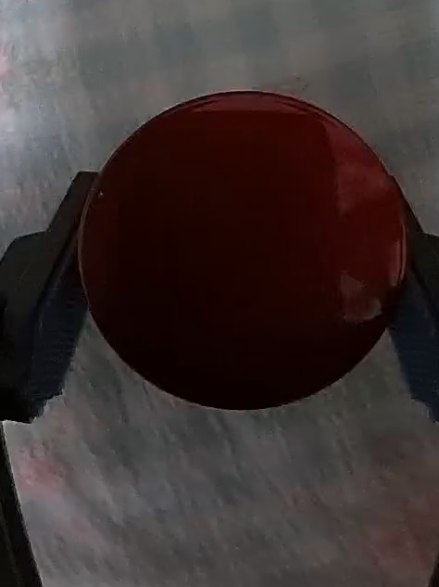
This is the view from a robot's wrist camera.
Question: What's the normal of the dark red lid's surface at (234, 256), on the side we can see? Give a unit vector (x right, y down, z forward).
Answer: (-0.04, 0.23, -0.97)

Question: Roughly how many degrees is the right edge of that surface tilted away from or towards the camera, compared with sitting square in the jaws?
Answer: Towards the camera by 1°.

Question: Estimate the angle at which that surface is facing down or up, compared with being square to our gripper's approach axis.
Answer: Up by 26°.

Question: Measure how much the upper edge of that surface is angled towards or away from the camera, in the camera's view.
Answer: Towards the camera by 10°.

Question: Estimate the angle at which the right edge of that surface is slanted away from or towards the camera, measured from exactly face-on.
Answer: Towards the camera by 1°.

